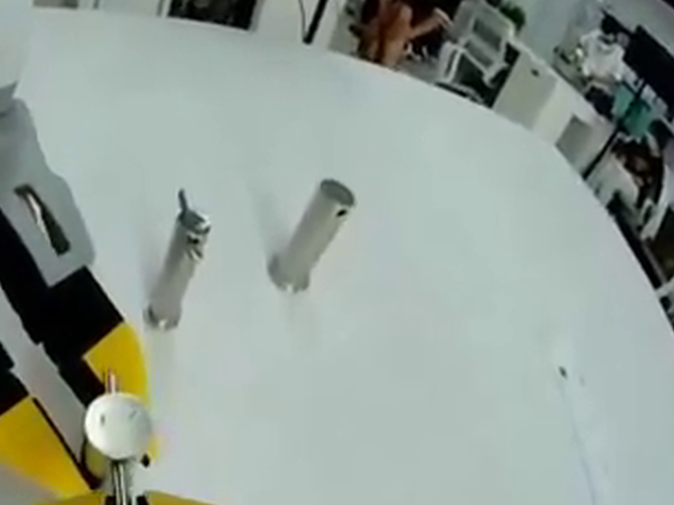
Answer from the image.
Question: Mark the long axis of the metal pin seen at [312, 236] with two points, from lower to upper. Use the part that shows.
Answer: [281, 288] and [342, 184]

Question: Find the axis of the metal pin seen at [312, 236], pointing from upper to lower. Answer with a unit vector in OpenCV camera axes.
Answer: (-0.46, 0.67, 0.58)

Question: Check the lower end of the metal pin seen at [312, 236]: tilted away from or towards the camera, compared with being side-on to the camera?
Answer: away

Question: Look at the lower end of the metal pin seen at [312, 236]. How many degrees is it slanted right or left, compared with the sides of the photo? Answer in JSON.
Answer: {"direction": "left", "degrees": 30}

